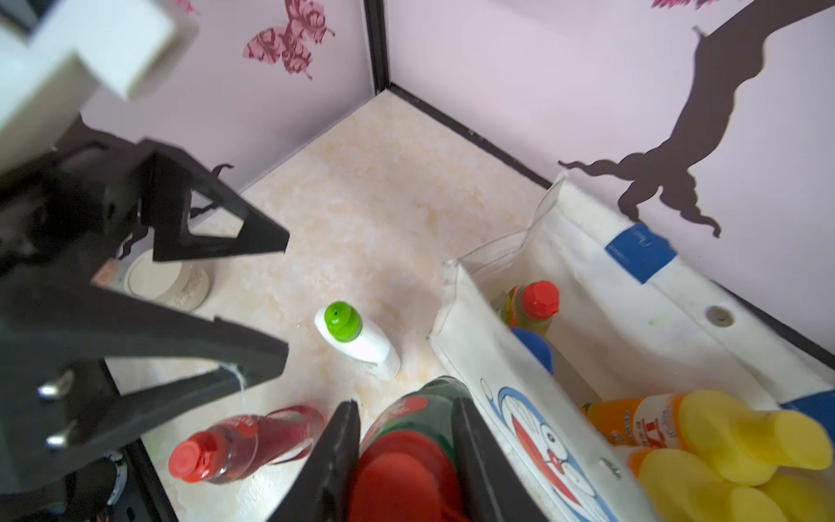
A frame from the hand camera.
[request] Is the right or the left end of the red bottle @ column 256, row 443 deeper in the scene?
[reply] the right end
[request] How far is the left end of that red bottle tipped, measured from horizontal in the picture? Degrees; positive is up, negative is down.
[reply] -16
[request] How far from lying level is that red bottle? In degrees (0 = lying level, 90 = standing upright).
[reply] 78 degrees
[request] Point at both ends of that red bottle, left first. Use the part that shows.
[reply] column 168, row 467 and column 326, row 423
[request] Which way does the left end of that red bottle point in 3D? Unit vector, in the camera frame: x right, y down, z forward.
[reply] [-0.19, -0.34, -0.92]
